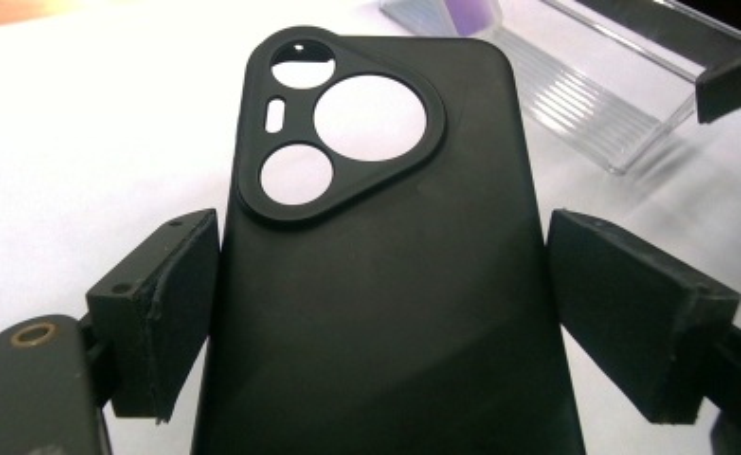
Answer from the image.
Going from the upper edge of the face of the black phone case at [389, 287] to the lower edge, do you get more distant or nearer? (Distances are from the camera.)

nearer

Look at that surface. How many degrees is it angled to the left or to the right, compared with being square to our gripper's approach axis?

0 degrees

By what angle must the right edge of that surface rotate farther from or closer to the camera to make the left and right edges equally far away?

turn it 7 degrees closer to the camera

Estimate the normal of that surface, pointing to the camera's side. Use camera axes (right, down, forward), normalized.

[0.07, -0.42, -0.90]

